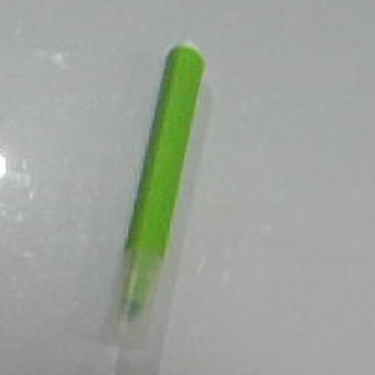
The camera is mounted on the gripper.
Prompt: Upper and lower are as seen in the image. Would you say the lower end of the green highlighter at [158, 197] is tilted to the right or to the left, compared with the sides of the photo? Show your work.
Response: Ends: lower [127, 342]; upper [190, 45]
Result: To the left.

